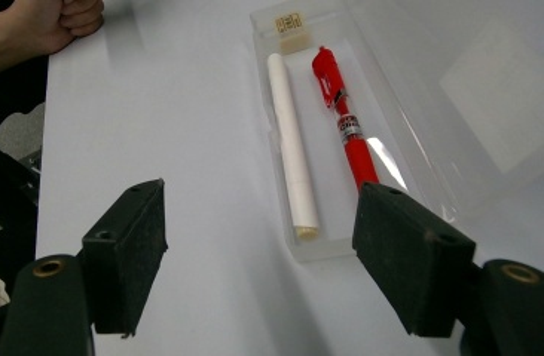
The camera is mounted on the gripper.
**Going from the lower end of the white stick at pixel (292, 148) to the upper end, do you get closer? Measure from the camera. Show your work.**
Ends: upper (274, 53); lower (308, 239)
Axis, lower to upper (right, down, forward): x=-0.10, y=-0.82, z=0.56
Result: no

